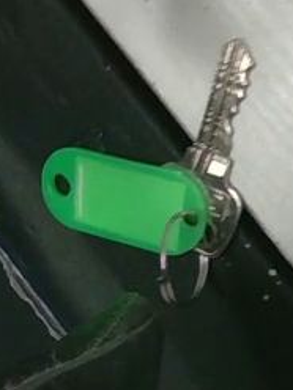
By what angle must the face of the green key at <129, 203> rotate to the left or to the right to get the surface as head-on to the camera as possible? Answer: Turn it right by 31 degrees
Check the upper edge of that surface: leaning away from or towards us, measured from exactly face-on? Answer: Towards
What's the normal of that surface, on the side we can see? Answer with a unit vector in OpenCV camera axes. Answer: (-0.49, 0.19, -0.85)
